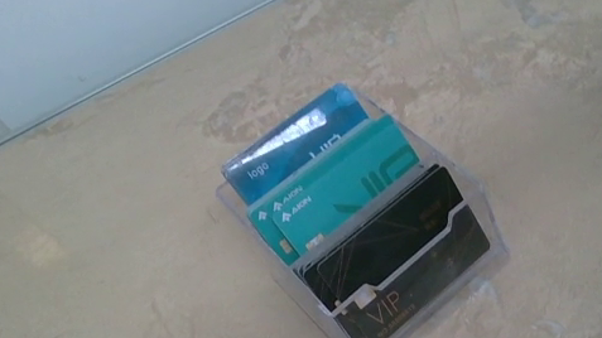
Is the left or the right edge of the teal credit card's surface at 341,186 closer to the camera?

Left

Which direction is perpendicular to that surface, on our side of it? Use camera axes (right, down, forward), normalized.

x=0.22, y=-0.12, z=-0.97

